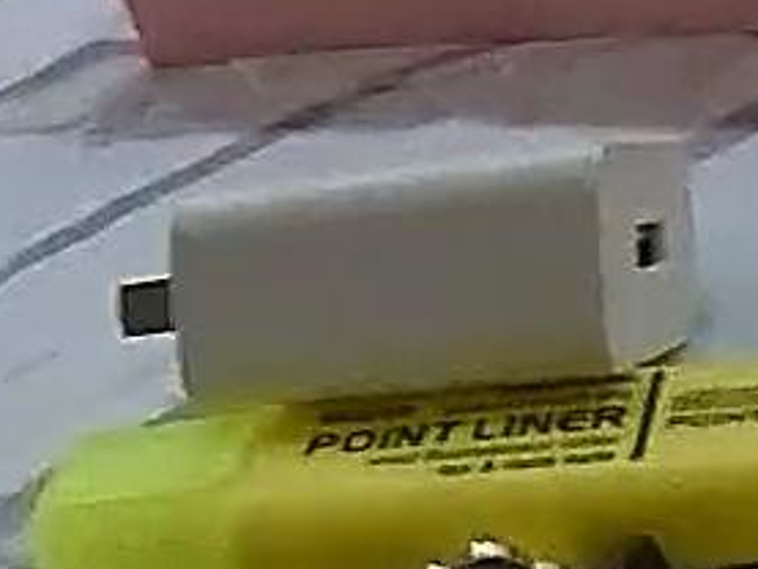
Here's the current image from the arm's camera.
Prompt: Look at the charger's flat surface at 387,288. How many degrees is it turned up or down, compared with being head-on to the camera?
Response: 9° down

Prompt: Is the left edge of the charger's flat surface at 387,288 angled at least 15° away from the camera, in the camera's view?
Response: yes

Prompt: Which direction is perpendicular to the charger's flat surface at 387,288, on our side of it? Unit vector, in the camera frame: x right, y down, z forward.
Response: (-0.39, 0.14, -0.91)

